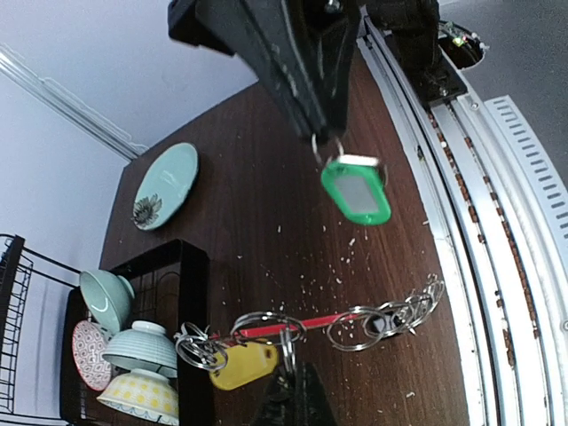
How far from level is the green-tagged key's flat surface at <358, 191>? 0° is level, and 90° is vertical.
79°.
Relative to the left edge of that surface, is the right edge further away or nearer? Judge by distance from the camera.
Nearer.
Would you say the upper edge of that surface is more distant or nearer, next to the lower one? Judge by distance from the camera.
Nearer.
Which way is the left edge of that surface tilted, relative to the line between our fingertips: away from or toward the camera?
Away from the camera.
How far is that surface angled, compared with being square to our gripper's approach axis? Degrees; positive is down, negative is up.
34
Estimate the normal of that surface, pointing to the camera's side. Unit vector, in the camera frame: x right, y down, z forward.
(-0.28, 0.81, -0.51)
